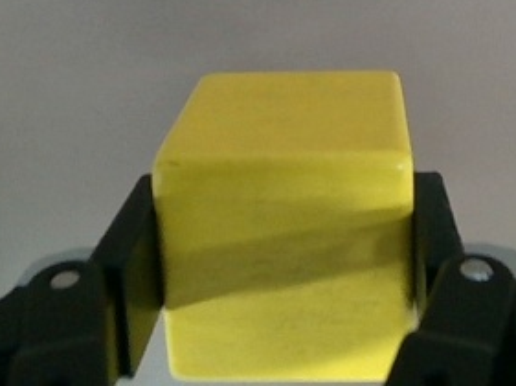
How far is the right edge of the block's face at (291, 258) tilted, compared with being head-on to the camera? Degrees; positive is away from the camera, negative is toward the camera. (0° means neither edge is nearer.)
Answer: -9
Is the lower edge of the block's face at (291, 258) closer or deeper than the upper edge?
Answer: Deeper.
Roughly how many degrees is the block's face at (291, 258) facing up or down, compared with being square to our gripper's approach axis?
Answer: 1 deg up.
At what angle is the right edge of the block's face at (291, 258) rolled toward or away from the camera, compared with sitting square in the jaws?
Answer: 5 deg toward.
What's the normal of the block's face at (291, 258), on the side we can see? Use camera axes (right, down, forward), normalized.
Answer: [-0.18, 0.42, -0.89]
